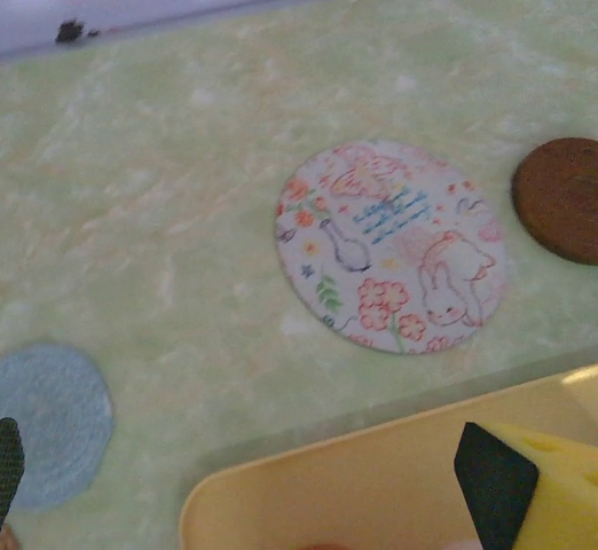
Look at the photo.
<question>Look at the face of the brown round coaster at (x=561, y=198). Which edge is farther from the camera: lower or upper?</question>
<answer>the upper edge</answer>
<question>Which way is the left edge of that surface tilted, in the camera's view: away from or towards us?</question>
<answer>towards us</answer>
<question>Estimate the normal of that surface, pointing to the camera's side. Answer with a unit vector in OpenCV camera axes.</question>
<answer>(0.16, -0.32, -0.94)</answer>
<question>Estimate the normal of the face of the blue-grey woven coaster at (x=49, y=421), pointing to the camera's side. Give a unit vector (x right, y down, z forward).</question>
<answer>(0.11, -0.30, -0.95)</answer>
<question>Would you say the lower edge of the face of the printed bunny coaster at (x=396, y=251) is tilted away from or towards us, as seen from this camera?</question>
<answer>towards us</answer>
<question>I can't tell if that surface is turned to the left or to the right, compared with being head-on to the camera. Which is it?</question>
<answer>to the right</answer>
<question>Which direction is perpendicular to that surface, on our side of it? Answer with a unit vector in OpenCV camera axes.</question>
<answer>(0.12, -0.34, -0.93)</answer>
